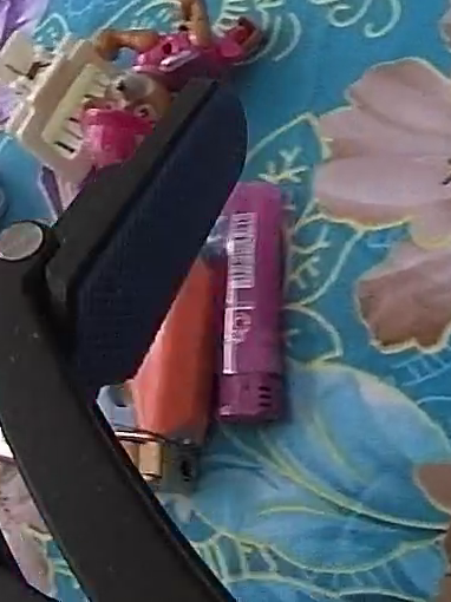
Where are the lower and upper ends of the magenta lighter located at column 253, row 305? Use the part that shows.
column 254, row 427 and column 258, row 181
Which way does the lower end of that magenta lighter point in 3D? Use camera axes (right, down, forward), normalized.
[-0.08, 0.94, -0.32]
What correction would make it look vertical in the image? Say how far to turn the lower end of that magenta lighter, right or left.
Turn it 1 degree right.
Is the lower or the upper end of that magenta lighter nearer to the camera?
Lower.
